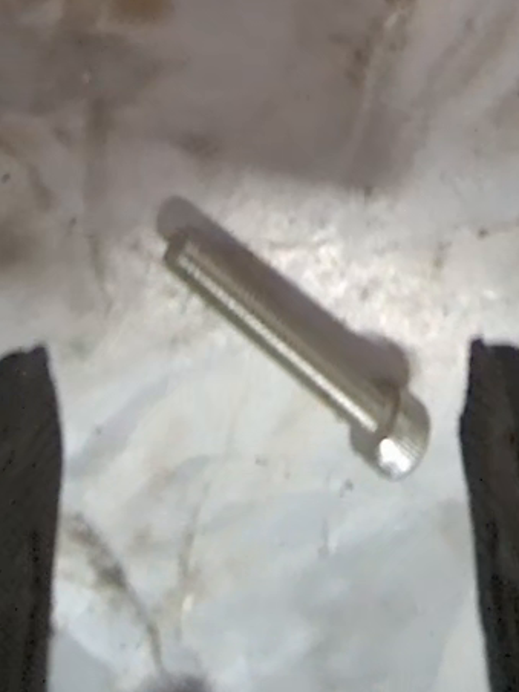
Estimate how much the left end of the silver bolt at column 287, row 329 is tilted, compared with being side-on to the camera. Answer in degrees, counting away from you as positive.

-31

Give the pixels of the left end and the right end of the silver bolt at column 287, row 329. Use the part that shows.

column 160, row 215 and column 424, row 453

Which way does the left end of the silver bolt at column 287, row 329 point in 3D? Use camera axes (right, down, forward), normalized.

[-0.69, -0.52, -0.49]

